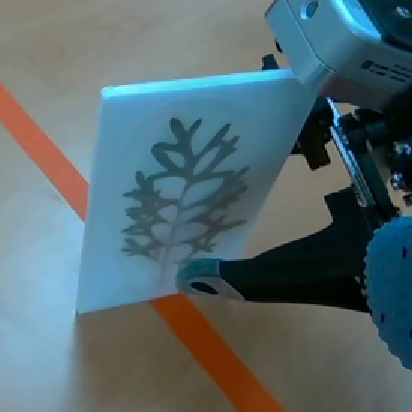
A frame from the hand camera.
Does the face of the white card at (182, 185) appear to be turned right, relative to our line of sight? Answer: Yes.
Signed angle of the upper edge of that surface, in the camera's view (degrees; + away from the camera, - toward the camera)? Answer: -53
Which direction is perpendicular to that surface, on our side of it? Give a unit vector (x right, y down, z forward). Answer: [0.33, 0.78, -0.53]
